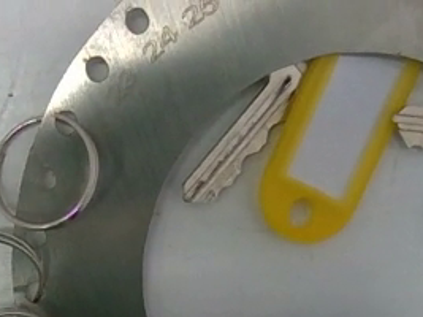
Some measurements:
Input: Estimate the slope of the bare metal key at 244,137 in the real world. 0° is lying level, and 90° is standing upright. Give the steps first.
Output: Ends: upper 302,63; lower 191,204
Axis, lower to upper (right, down, forward): [0.62, -0.77, 0.14]
Up: [0.22, -0.03, -0.97]
Result: 1 deg.
